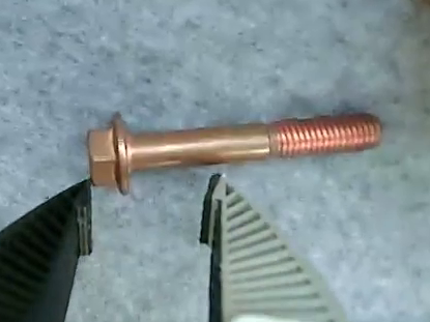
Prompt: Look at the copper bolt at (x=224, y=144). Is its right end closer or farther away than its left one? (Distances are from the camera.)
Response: Farther away.

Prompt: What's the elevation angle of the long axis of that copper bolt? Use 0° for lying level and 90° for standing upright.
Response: 4 degrees.

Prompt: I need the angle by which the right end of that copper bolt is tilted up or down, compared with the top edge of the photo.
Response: Up by 6 degrees.

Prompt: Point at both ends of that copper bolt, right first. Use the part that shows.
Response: (x=382, y=128) and (x=88, y=158)

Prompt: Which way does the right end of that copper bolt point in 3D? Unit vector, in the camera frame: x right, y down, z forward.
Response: (0.97, -0.11, 0.21)

